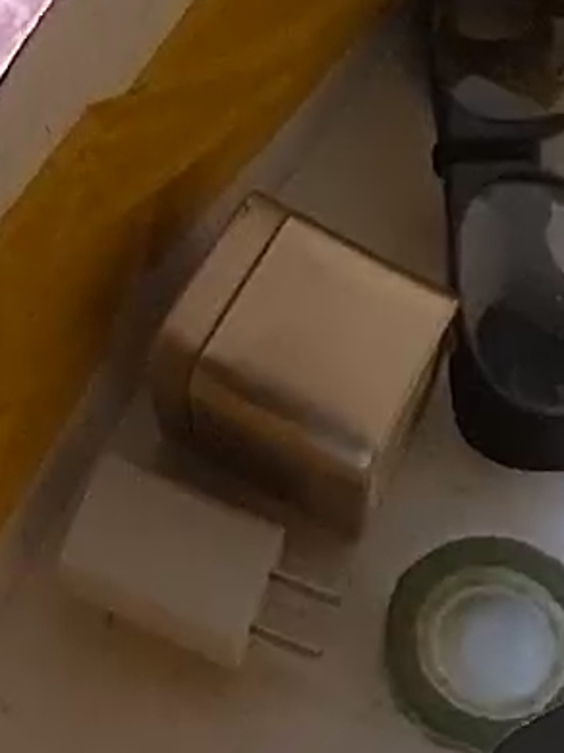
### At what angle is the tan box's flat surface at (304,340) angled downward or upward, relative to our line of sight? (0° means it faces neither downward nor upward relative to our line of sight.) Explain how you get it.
Normal (right, down, forward): x=0.01, y=-0.39, z=-0.92
Result: upward by 25 deg

